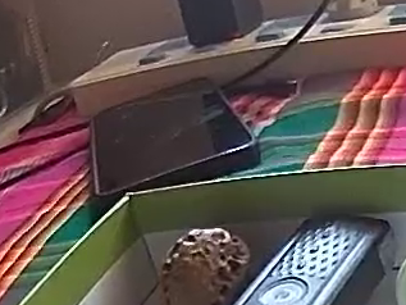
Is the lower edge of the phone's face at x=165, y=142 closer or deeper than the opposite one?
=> closer
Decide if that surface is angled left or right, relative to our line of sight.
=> left
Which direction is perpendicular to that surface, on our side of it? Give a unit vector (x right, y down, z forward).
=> (-0.27, -0.91, -0.32)
